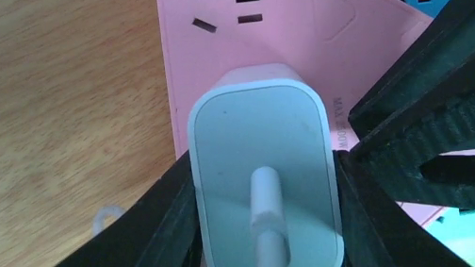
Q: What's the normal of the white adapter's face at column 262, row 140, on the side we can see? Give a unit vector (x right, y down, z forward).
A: [-0.05, 0.24, -0.97]
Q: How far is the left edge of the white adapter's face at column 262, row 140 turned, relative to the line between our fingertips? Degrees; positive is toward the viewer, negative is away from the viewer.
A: 2
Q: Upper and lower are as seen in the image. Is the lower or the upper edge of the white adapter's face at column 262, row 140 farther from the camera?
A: Lower.
